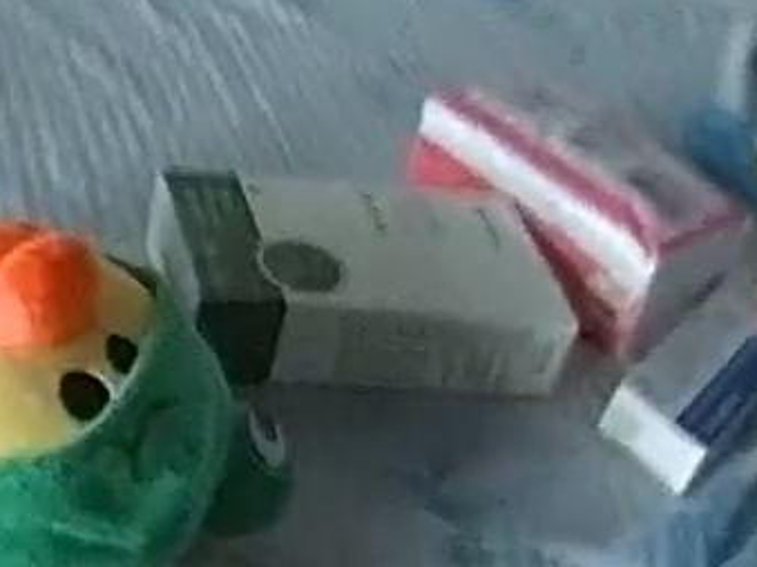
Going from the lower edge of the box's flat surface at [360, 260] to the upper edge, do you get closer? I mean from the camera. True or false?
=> False
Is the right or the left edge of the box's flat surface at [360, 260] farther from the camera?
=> The right edge
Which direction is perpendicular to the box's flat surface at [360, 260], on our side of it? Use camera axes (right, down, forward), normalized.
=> x=0.26, y=-0.77, z=-0.59
